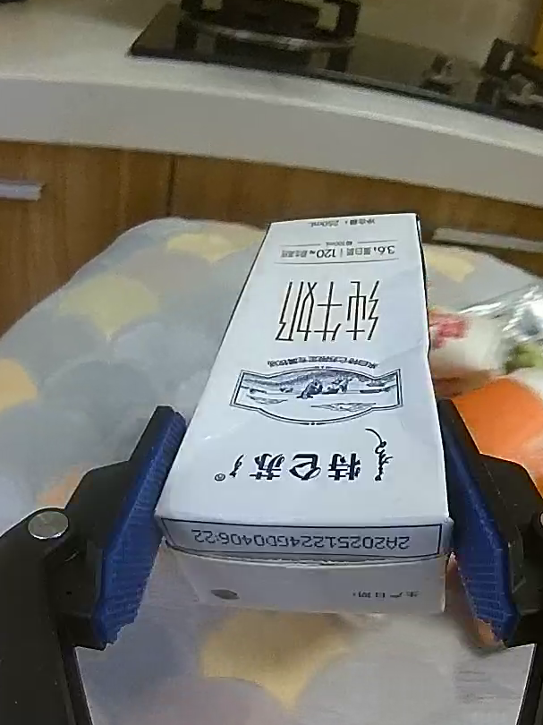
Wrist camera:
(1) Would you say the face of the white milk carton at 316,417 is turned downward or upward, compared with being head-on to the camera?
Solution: Upward
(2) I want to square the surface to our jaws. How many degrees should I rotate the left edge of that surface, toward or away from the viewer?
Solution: Turn it toward the viewer by 7°
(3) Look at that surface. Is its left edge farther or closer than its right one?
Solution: Farther
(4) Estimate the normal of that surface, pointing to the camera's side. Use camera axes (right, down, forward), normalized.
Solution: (-0.15, -0.80, -0.59)
